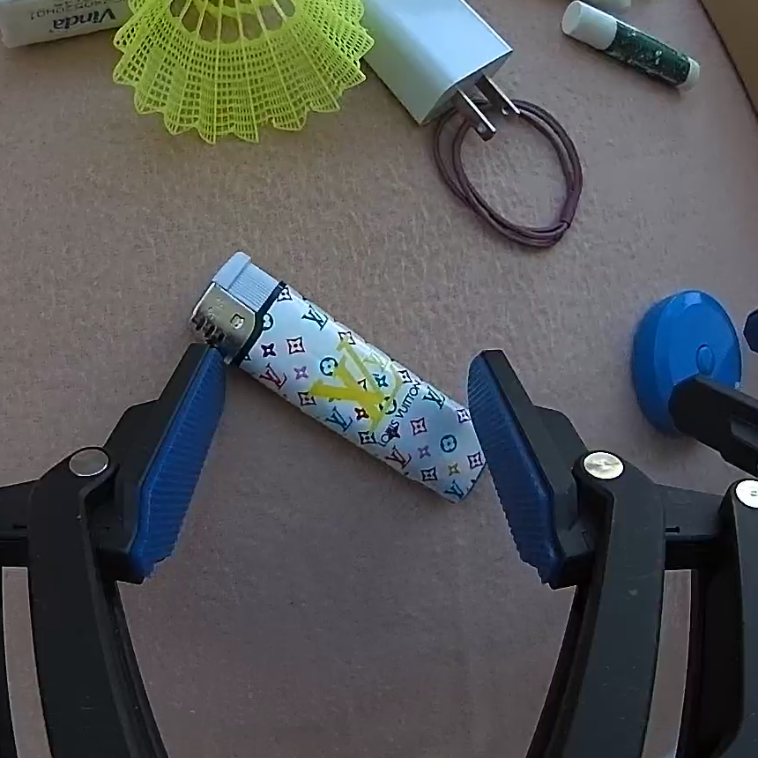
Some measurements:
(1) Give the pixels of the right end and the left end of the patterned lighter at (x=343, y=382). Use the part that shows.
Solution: (x=480, y=475) and (x=210, y=281)
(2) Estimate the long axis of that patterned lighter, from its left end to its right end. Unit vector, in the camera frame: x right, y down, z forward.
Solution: [0.79, 0.58, 0.21]
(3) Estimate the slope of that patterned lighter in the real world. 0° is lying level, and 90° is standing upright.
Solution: 0°.
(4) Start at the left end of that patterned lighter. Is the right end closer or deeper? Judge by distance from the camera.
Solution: Deeper.
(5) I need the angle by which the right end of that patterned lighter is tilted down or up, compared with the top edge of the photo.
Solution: 36° down.
